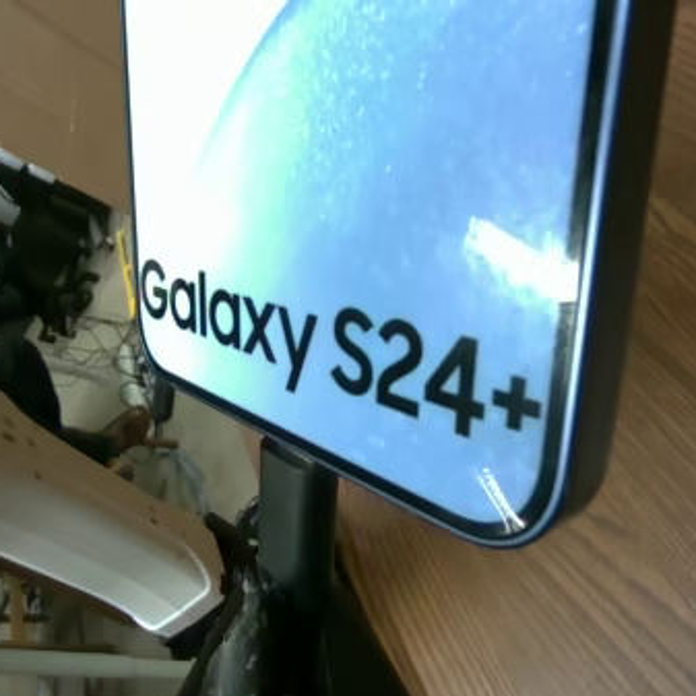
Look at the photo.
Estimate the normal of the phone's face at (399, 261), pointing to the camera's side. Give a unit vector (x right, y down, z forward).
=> x=-0.65, y=0.15, z=-0.75
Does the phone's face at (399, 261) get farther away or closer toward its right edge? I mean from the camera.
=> closer
